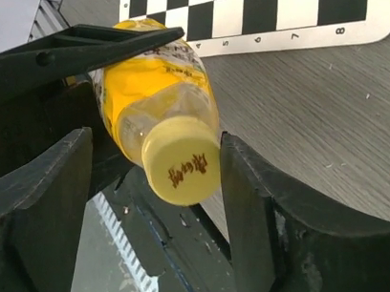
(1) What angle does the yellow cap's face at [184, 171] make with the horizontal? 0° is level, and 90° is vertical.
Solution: 59°.
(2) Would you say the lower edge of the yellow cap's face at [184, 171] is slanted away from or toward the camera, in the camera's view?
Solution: Away from the camera.
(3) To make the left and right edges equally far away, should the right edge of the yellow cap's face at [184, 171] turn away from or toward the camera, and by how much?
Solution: Turn it toward the camera by 7°.
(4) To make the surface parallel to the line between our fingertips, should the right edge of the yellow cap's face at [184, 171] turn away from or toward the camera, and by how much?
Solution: Turn it toward the camera by 3°.
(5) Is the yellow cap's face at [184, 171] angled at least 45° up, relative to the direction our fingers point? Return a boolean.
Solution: False
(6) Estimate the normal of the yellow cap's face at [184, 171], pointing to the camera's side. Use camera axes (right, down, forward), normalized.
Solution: [0.13, 0.41, -0.90]
